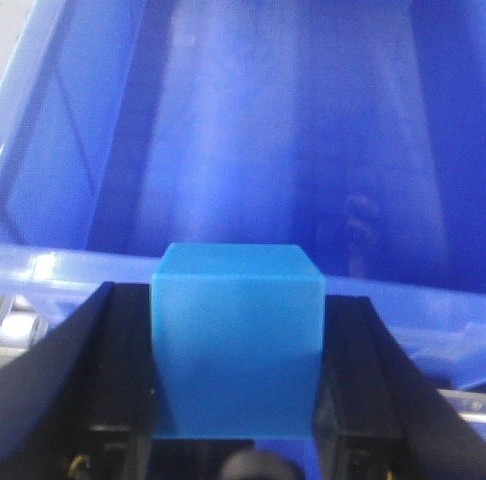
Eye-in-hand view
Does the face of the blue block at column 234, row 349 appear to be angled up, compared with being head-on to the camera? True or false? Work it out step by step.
Normal (right, down, forward): x=0.03, y=0.30, z=-0.95
Result: False.
